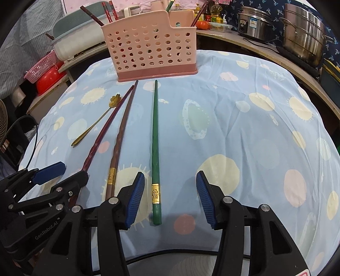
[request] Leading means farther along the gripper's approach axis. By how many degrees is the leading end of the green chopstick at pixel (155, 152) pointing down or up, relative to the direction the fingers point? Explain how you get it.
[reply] Ends: upper (156, 80); lower (157, 225)
Axis, lower to upper (right, down, forward): (-0.07, -0.79, 0.62)
Fingers: (0.01, -0.22, 0.98)
Result: 39 degrees up
